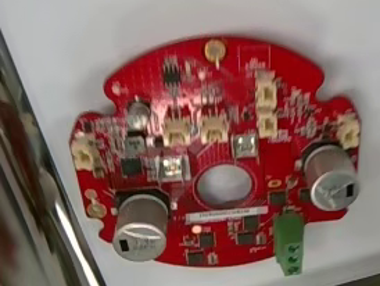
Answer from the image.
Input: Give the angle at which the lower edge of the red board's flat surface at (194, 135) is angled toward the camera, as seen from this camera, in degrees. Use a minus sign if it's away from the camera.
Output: -33
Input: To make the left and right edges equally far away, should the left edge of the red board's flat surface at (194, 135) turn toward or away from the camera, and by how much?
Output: 0°
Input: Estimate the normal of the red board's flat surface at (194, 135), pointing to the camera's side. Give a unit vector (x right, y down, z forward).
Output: x=-0.01, y=0.55, z=-0.83
